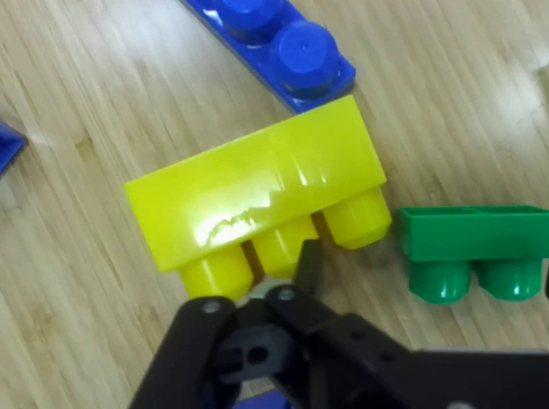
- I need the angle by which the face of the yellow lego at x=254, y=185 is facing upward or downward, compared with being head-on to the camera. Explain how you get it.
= Normal (right, down, forward): x=-0.10, y=-0.01, z=-0.99
Result: 3° up.
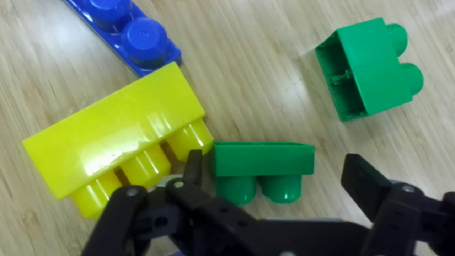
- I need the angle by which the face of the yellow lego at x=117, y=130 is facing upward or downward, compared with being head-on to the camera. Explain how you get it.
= Normal (right, down, forward): x=0.20, y=-0.06, z=-0.98
Result: 3° up.
